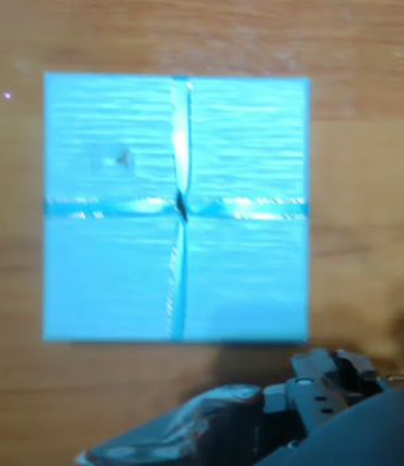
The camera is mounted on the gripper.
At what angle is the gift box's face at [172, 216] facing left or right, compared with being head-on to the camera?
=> 5 deg left.
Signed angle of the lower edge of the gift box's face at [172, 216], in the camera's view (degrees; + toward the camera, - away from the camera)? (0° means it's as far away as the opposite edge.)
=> 2
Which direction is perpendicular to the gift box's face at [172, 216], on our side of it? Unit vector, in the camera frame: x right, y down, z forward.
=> [-0.04, -0.01, -1.00]
